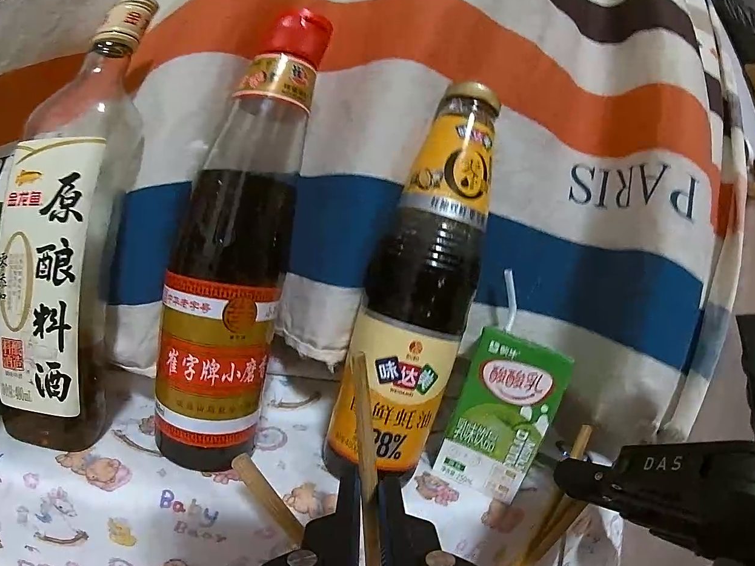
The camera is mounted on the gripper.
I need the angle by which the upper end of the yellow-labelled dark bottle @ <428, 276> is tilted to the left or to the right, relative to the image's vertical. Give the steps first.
Ends: upper <467, 80>; lower <379, 474>
Result: Right by 13°.

